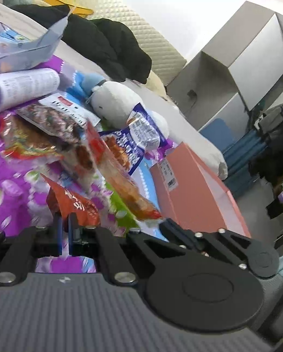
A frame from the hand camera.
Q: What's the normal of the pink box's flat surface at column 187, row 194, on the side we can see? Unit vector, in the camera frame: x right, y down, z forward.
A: x=-0.65, y=-0.40, z=-0.64
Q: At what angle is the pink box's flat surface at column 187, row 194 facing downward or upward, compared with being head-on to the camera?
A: Upward by 23°.
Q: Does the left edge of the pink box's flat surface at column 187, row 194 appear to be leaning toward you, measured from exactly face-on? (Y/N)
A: N
